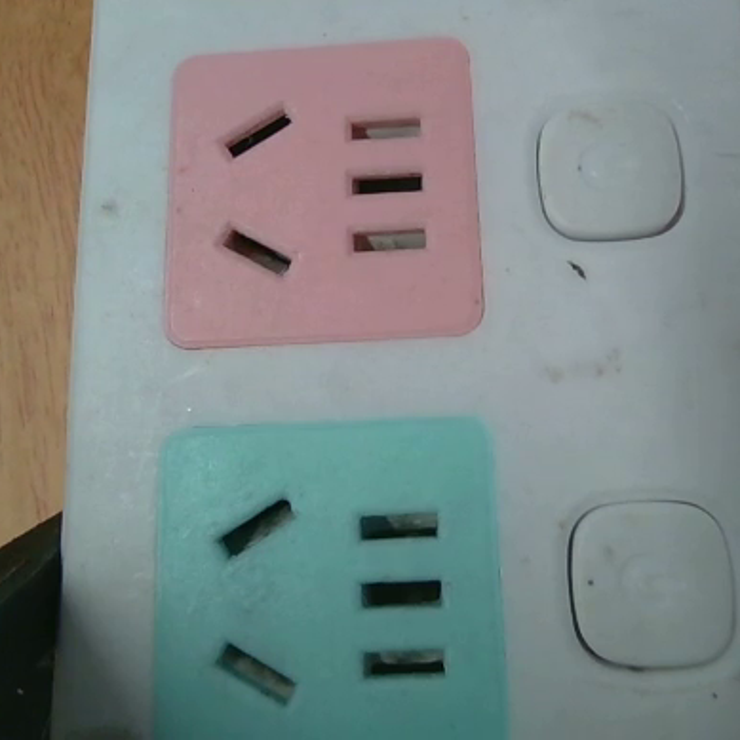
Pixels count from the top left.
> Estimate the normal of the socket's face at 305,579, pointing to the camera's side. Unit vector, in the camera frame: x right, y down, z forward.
x=-0.14, y=-0.09, z=-0.99
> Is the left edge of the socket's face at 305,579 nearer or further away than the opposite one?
further away
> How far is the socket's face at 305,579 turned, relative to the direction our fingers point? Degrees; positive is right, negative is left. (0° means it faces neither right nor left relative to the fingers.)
-3
